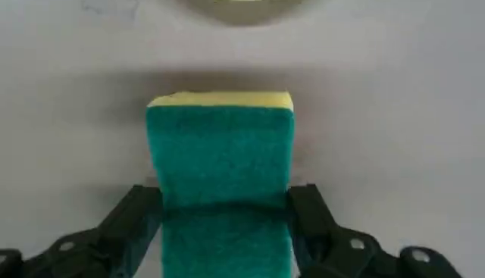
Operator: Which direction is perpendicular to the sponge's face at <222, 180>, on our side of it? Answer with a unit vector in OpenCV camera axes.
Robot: (0.00, 0.39, -0.92)
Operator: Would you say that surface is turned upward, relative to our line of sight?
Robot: nope
